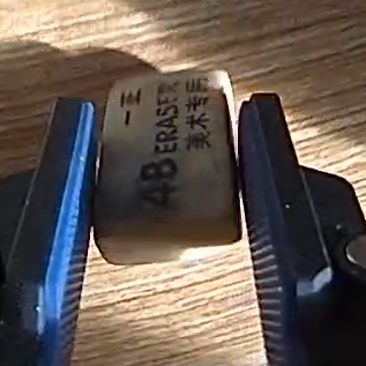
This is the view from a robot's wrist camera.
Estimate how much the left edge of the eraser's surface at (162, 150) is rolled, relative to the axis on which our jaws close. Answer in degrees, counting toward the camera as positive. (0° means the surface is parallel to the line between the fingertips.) -9
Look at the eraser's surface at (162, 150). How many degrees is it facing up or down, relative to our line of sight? Up by 38 degrees
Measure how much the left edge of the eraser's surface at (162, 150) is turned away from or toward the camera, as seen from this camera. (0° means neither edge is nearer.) Away from the camera by 12 degrees
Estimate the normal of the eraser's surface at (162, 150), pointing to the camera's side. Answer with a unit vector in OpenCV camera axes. [-0.14, -0.57, -0.81]
